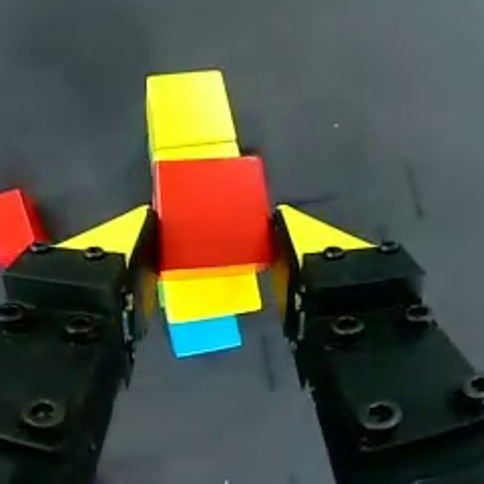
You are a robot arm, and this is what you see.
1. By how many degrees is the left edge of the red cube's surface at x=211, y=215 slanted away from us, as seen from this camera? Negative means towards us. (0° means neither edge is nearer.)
-1
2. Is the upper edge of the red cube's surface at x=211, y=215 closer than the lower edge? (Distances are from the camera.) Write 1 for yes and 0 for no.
0
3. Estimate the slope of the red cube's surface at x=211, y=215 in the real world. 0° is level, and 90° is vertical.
8°
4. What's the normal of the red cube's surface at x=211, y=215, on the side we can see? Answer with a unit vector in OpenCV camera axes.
(0.08, -0.09, -0.99)
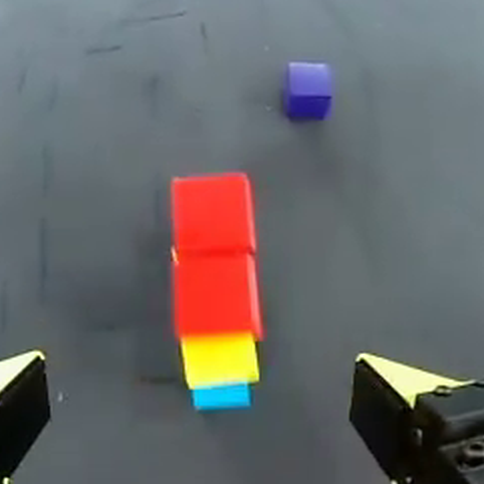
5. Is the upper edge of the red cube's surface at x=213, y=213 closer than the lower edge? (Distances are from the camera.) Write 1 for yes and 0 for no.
0
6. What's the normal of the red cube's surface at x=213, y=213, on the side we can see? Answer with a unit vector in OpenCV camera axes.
(0.05, -0.29, -0.95)
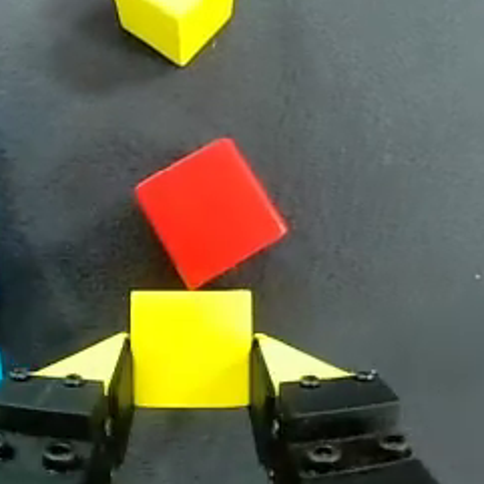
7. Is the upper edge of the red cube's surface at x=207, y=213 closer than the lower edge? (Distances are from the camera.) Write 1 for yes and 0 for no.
0
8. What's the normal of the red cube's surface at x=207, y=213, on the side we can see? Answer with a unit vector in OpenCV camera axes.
(0.11, -0.11, -0.99)
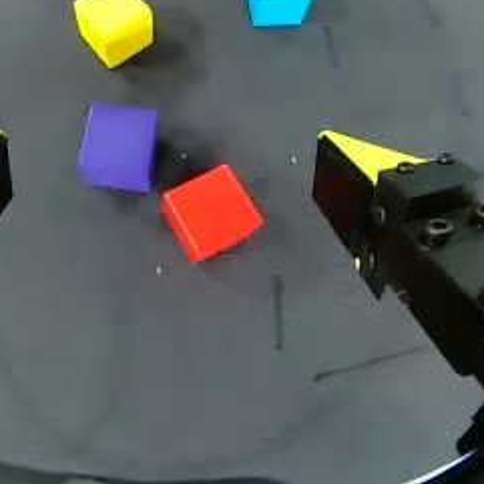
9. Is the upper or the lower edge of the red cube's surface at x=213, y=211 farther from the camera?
the upper edge
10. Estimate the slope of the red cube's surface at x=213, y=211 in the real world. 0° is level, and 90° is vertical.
1°
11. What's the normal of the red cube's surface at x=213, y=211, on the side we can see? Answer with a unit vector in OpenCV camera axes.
(0.17, -0.13, -0.98)
